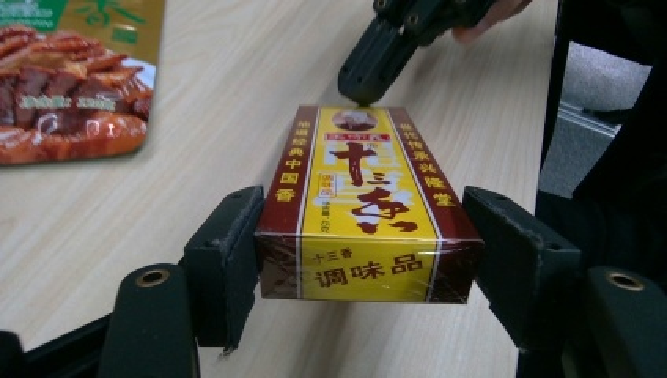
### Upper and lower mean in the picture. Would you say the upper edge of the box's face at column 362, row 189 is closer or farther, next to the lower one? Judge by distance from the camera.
farther

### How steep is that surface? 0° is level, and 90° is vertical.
30°

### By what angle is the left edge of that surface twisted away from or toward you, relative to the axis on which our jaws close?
1° toward

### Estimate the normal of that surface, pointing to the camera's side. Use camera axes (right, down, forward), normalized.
(0.03, -0.87, -0.49)

